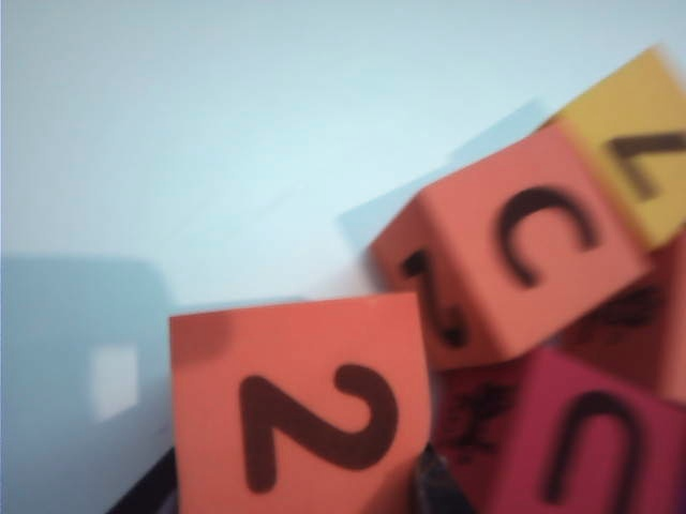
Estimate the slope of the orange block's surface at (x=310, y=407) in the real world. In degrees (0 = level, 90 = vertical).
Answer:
3 degrees
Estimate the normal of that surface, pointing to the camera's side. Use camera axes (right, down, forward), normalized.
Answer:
x=0.19, y=-0.19, z=-0.96
